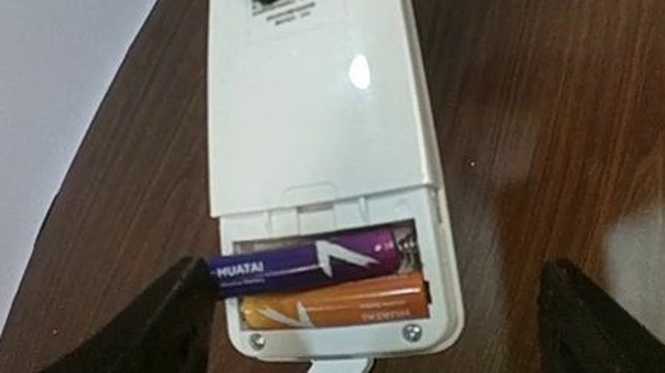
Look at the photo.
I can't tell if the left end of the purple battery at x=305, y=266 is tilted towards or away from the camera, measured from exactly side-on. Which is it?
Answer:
Away from the camera
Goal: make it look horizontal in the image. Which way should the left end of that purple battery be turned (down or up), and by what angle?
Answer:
Turn it 10° up
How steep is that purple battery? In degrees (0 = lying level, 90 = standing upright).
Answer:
14°
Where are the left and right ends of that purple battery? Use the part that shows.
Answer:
x=210, y=279 and x=400, y=247
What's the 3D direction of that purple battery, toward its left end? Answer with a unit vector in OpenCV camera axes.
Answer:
[-0.94, 0.22, 0.27]
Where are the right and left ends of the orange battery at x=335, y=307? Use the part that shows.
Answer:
x=427, y=291 and x=242, y=317
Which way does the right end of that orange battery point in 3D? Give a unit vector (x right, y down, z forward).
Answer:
[0.89, -0.23, -0.39]
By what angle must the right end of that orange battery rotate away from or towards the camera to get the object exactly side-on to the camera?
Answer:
Turn it 26° away from the camera
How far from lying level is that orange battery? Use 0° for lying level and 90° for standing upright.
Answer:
7°
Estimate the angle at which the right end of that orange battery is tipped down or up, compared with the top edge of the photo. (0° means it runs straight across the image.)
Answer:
8° up
